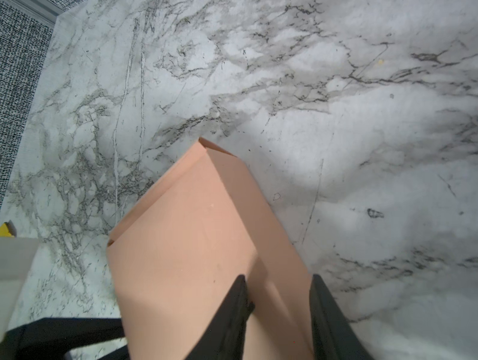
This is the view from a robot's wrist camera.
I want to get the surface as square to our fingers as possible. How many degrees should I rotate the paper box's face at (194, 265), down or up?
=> turn it 38° down
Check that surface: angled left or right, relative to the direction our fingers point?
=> left
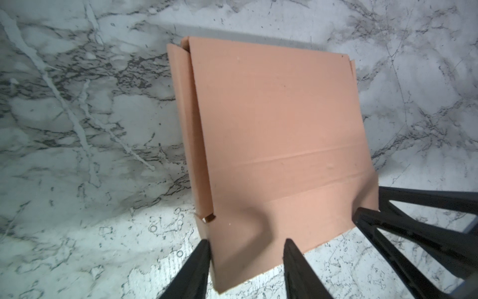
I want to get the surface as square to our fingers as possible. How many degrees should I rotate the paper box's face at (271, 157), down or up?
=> turn it 34° down
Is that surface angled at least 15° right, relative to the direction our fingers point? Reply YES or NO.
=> YES
